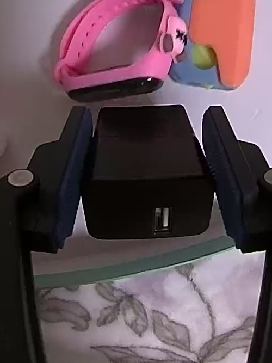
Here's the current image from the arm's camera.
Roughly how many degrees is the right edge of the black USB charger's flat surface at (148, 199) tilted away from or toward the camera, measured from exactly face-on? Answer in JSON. {"direction": "away", "degrees": 3}
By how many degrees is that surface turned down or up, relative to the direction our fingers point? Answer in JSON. {"direction": "up", "degrees": 5}
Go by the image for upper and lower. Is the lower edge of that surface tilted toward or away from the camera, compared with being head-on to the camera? Away
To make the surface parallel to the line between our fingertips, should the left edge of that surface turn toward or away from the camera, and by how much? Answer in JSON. {"turn": "away", "degrees": 2}
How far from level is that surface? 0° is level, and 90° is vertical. 26°
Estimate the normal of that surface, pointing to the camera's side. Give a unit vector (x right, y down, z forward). (0.01, 0.59, -0.81)
